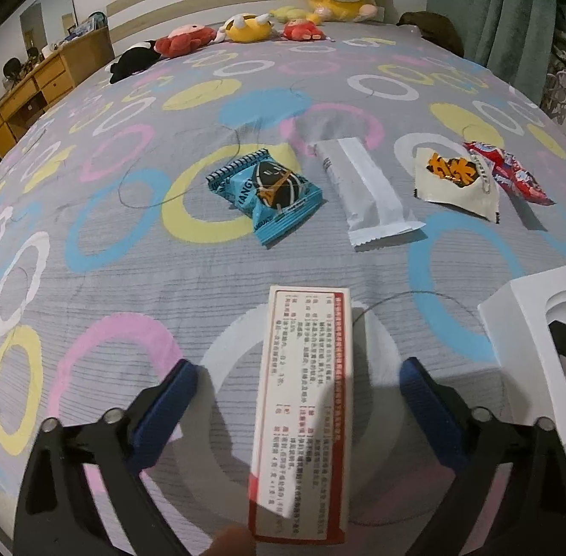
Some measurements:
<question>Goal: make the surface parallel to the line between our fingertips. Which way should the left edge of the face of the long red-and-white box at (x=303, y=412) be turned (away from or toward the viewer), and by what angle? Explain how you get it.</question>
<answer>Normal (right, down, forward): [-0.08, -0.56, -0.82]
Line between the fingertips: [1.00, 0.01, -0.04]
Result: turn it 3 degrees toward the viewer</answer>
